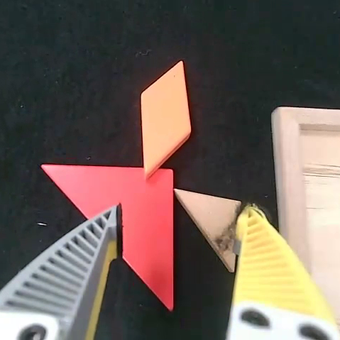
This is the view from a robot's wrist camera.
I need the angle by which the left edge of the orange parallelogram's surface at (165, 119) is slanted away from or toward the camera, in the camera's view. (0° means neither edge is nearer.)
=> 1 degree toward.
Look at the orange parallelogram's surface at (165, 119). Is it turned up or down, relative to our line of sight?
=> Up.
